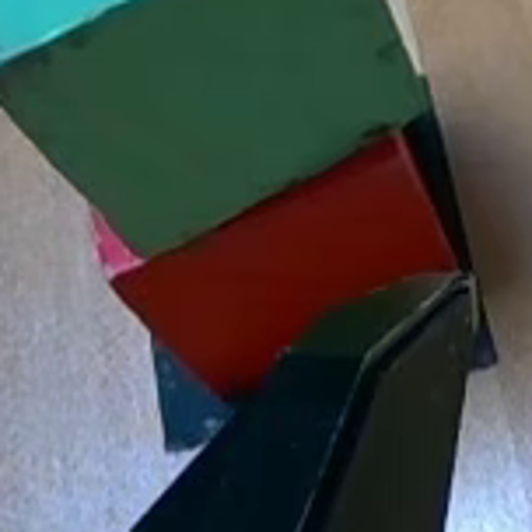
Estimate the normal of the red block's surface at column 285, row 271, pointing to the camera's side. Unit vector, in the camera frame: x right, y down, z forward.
x=0.31, y=0.74, z=-0.59
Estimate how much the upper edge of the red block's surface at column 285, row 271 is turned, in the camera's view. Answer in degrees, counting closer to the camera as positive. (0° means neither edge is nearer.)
52
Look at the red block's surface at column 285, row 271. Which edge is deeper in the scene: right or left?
The right edge.
